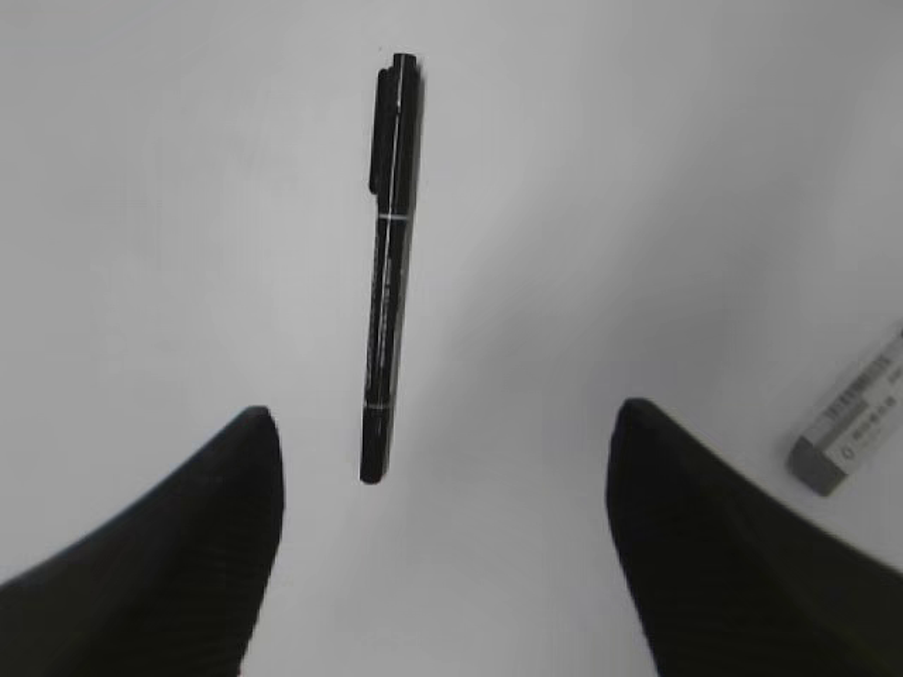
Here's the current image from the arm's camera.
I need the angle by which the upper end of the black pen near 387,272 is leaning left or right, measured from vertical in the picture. 4° right.
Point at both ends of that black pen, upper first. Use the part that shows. 401,53 and 373,483
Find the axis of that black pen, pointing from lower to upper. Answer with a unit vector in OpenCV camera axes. x=0.08, y=-0.97, z=-0.21
